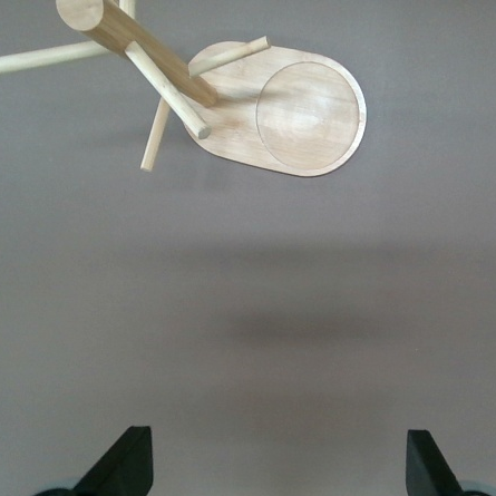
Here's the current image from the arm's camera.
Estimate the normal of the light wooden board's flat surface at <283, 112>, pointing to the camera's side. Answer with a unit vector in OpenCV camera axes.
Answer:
(-0.11, 0.20, -0.97)
